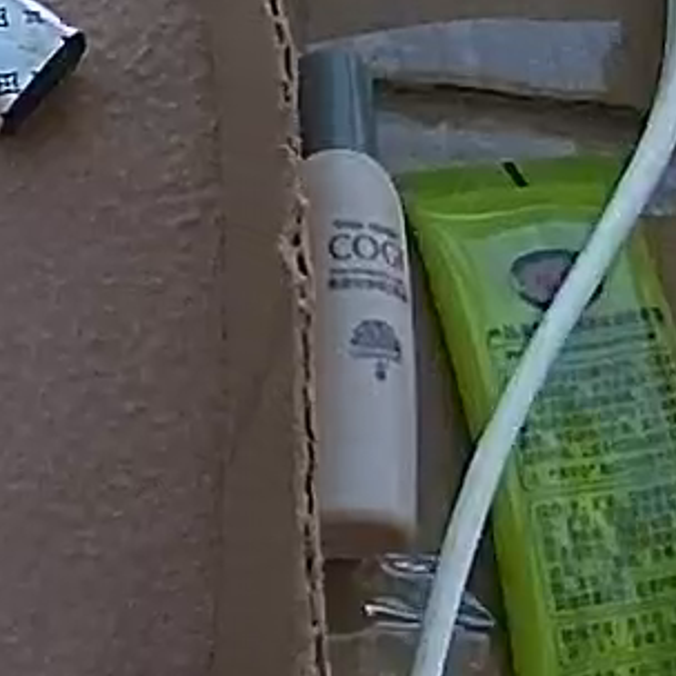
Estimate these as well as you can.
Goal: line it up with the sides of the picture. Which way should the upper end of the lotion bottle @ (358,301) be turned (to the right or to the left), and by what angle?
Turn it 5 deg to the right
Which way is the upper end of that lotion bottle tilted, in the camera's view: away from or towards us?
Away from us
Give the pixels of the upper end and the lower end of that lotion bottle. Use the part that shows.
(324,47) and (371,556)
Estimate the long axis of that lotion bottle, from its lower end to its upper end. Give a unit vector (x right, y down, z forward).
x=-0.07, y=-0.89, z=0.45
